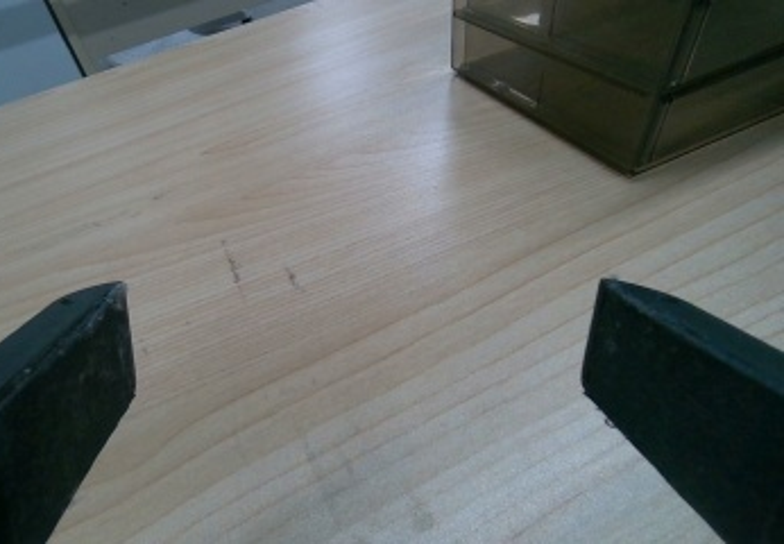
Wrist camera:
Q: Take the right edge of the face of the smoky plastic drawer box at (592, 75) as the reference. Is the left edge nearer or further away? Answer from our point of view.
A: Further away
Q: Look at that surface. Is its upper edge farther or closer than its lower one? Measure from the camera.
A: Closer
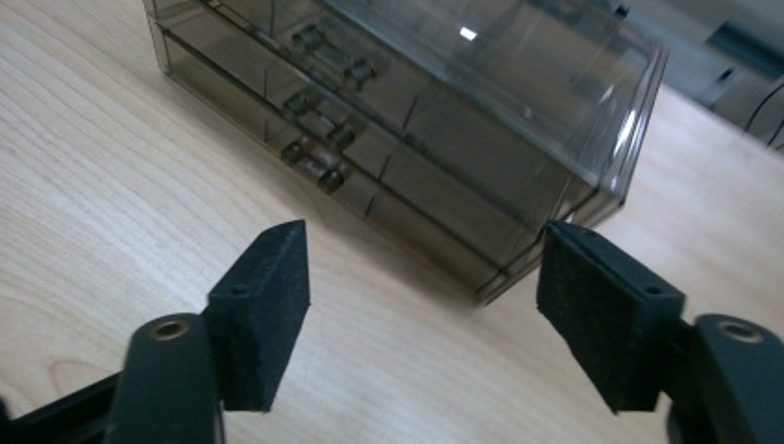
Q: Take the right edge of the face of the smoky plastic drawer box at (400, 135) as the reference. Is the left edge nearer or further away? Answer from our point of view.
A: Further away
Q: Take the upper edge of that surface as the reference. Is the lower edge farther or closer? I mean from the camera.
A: Farther
